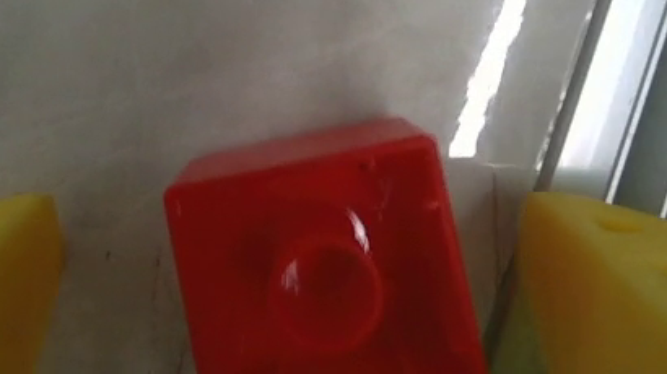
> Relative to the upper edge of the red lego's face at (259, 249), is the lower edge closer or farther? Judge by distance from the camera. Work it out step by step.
Normal (right, down, forward): [0.06, 0.25, -0.97]
Result: farther
